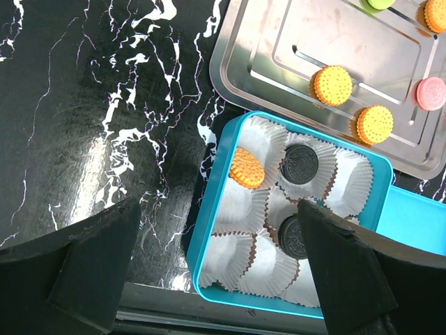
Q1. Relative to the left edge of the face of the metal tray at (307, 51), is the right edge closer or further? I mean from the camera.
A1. Further.

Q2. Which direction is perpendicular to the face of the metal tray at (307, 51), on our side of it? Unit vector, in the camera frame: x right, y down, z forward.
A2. x=0.25, y=0.05, z=-0.97

